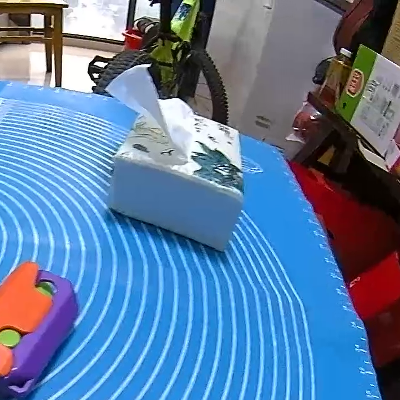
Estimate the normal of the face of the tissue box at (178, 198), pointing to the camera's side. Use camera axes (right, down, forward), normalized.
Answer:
[-0.08, 0.44, -0.89]
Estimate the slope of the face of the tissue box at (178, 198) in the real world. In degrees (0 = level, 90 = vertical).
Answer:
88°.
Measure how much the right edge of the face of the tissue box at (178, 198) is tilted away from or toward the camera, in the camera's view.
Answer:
7° toward.
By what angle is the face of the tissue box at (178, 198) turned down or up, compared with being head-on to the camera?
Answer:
26° down.
